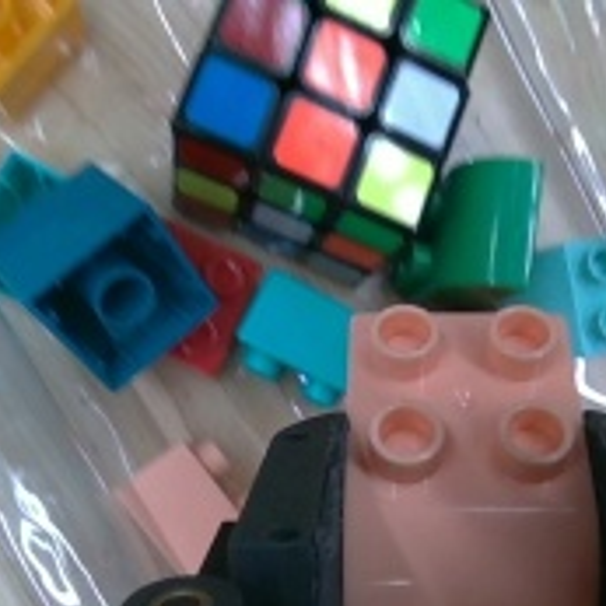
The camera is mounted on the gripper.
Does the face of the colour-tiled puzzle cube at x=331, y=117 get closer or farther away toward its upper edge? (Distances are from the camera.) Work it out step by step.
Normal (right, down, forward): (0.13, -0.14, -0.98)
Result: Farther away

